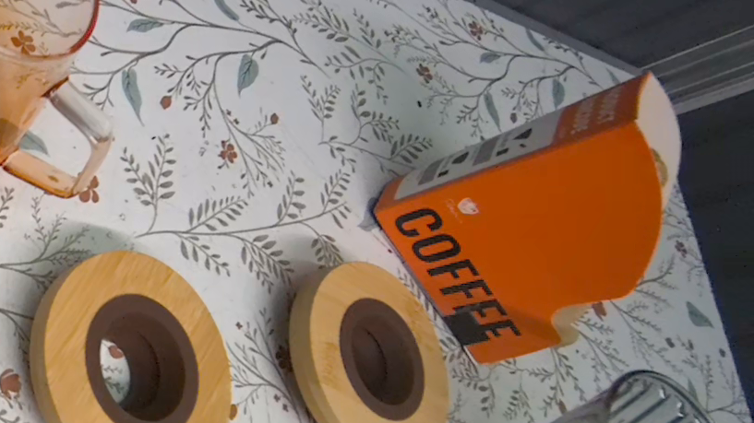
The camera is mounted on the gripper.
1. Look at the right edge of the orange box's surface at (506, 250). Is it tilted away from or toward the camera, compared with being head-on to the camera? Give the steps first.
Normal (right, down, forward): (-0.27, 0.46, -0.85)
Result: Toward.
